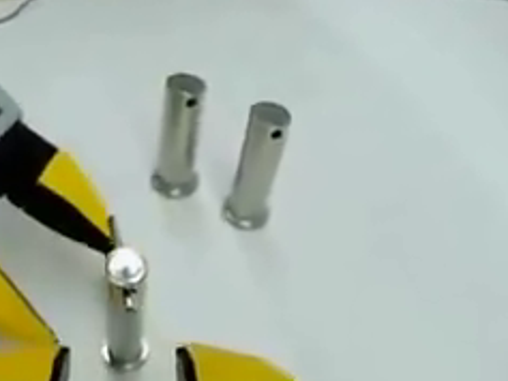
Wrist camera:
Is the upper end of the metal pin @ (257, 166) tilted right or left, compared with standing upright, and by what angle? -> 1° right
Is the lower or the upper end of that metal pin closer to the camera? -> The upper end
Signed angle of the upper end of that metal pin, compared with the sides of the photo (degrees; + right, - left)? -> 16
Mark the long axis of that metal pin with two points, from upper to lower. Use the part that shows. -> (274, 103) and (239, 228)
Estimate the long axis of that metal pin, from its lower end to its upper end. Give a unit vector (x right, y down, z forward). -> (0.22, -0.72, -0.66)
